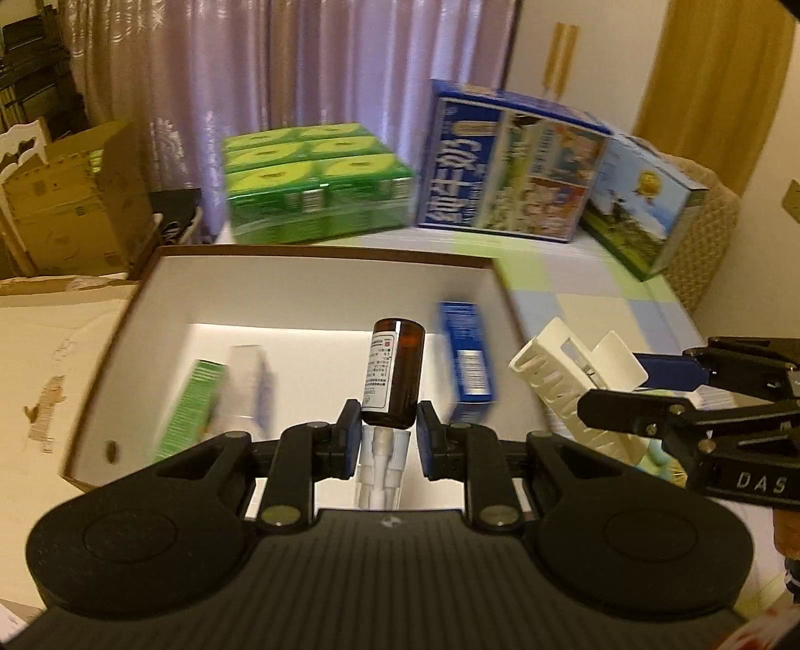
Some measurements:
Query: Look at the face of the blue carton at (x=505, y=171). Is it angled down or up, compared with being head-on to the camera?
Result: Down.
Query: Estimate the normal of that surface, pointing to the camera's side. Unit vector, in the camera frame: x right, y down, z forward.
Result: [0.05, 0.76, -0.64]
